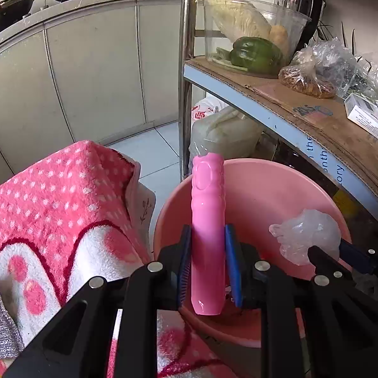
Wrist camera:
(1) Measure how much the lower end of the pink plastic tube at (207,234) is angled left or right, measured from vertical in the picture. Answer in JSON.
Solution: {"direction": "none", "degrees": 0}
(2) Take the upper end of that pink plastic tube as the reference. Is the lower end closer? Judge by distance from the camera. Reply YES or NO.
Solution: YES
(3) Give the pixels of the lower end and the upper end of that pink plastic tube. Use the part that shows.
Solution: (208,315) and (207,153)
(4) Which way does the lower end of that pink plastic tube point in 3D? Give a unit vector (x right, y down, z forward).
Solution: (-0.03, 0.93, -0.37)
